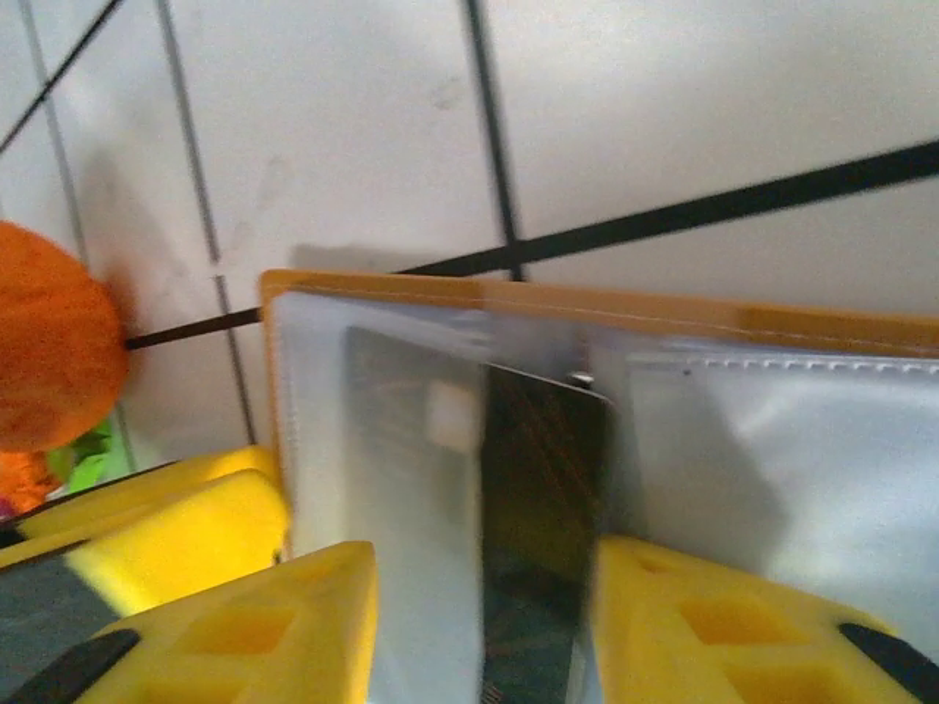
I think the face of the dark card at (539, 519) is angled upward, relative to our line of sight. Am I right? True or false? False
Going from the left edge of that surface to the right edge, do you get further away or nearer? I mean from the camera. Nearer
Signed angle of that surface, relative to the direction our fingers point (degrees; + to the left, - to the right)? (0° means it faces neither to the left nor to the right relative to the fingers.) 42
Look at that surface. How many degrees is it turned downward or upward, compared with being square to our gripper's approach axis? Up by 13 degrees
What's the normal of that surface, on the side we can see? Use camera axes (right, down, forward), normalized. x=-0.67, y=0.18, z=-0.72
